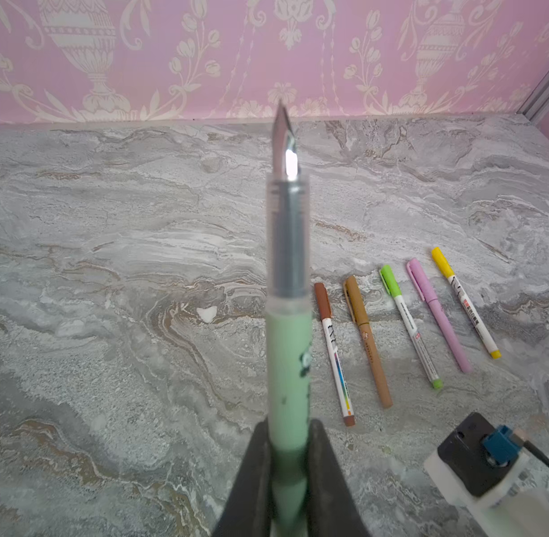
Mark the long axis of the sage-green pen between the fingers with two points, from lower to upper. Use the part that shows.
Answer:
[291, 536] and [284, 102]
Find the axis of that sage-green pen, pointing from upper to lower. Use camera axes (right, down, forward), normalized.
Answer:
(0.02, 0.98, 0.19)
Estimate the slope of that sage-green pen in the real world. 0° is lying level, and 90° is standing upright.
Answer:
44 deg
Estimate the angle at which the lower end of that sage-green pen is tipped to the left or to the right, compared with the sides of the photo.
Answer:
right by 1 deg
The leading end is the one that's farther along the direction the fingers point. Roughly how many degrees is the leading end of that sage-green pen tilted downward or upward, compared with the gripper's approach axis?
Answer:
up by 74 deg
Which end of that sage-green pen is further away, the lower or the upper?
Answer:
lower
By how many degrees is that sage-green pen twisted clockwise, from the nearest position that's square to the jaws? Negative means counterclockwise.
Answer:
-1
